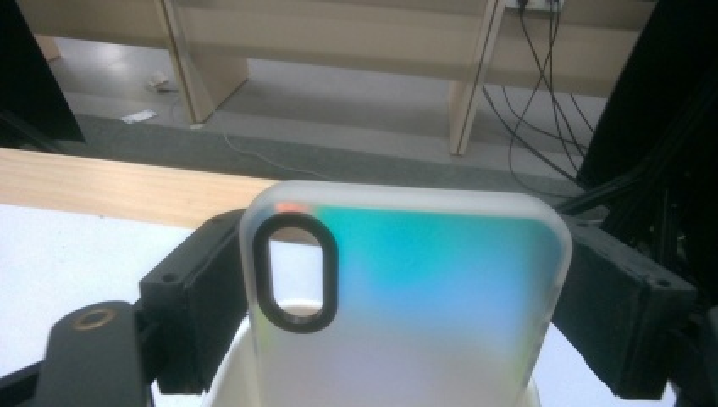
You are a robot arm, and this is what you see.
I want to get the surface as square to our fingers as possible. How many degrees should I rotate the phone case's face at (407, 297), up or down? Turn it up by 5 degrees.
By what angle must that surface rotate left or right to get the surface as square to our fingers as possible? Turn it right by 1 degree.
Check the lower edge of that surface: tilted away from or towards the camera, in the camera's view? Away.
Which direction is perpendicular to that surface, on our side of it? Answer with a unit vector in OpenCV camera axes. (-0.01, 0.39, -0.92)
